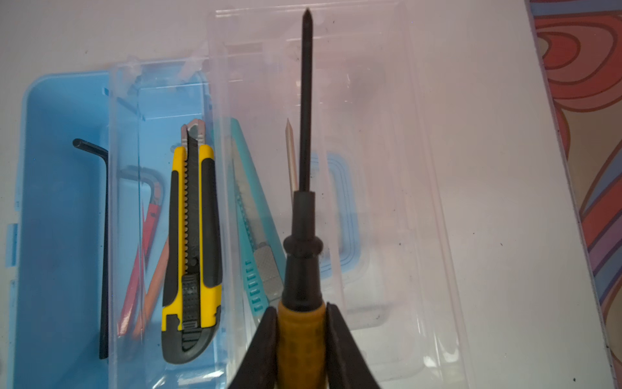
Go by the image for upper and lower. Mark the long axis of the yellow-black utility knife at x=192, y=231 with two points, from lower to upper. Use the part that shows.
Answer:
x=190, y=361 and x=195, y=119
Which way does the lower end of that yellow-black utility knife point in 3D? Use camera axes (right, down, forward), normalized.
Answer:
x=0.08, y=0.98, z=-0.19
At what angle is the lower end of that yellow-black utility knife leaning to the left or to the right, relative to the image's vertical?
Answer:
left by 1°
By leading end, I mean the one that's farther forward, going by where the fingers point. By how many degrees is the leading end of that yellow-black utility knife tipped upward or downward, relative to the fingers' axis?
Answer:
up by 52°
